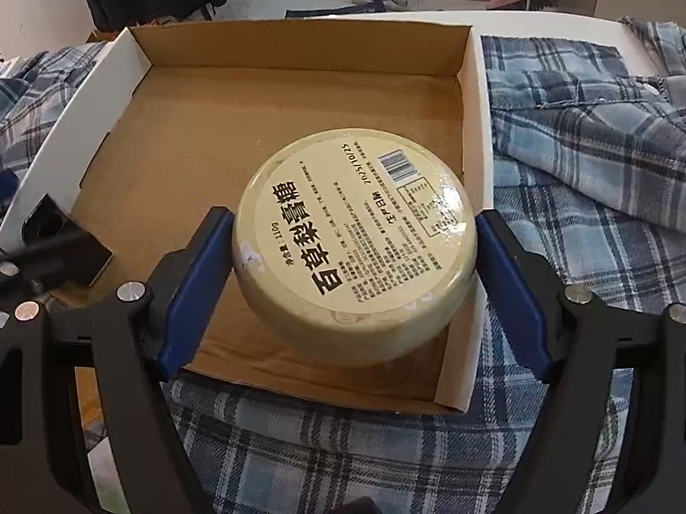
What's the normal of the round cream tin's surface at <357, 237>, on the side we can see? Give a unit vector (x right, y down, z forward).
(0.01, -0.38, -0.92)
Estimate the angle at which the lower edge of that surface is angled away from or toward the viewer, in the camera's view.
25 degrees toward
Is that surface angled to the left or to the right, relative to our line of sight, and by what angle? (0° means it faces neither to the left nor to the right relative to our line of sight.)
3 degrees right
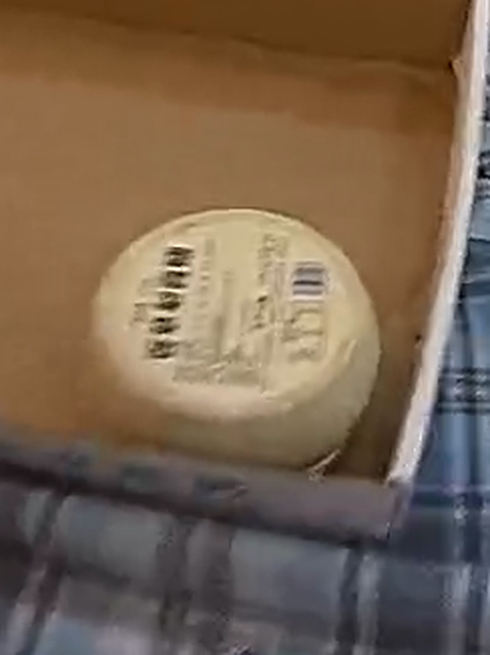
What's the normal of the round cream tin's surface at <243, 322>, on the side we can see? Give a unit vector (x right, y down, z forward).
(-0.04, -0.56, -0.83)
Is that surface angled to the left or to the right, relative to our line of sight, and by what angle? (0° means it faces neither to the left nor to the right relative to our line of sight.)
3 degrees left
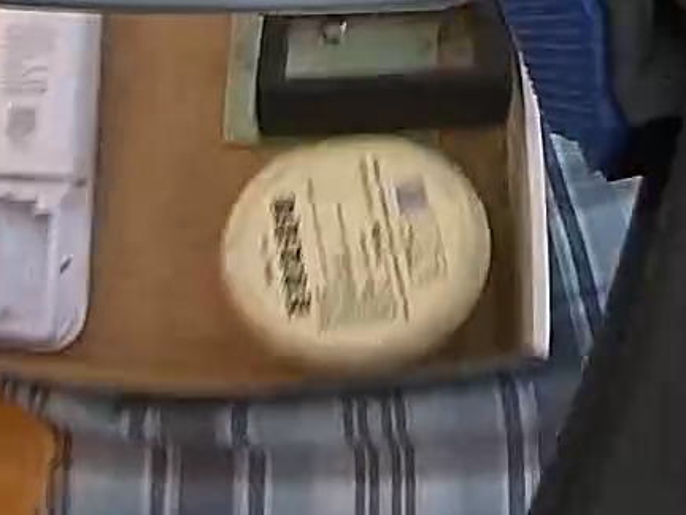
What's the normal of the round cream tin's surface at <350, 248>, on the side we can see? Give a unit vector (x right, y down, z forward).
(-0.11, -0.10, -0.99)
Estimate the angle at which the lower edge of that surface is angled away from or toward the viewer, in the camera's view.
7 degrees toward
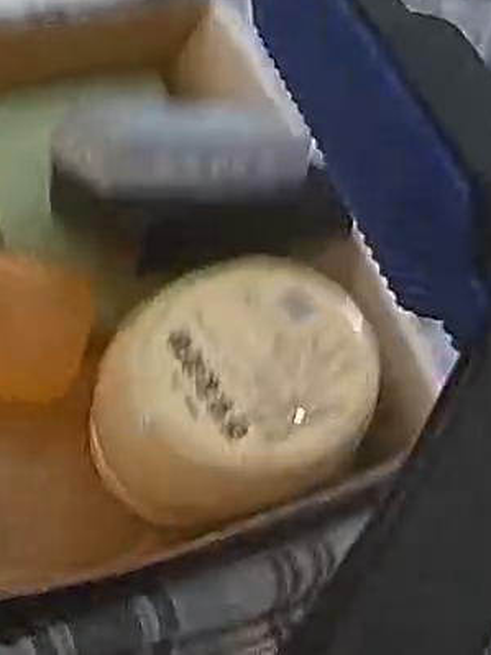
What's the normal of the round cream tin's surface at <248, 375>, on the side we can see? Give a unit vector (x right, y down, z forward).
(0.26, -0.48, -0.84)
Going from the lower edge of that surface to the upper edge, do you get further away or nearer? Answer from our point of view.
Further away
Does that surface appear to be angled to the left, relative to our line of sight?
No
